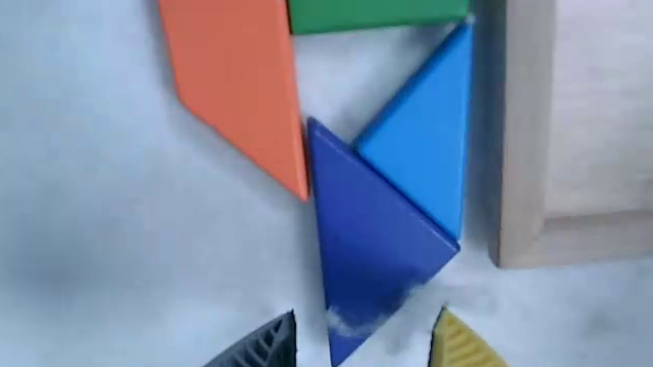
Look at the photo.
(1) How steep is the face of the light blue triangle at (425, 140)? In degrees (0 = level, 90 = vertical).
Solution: 1 deg
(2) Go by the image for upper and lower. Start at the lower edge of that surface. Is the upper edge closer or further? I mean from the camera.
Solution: Closer
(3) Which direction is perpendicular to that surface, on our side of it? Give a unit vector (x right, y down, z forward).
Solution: x=-0.01, y=0.27, z=-0.96
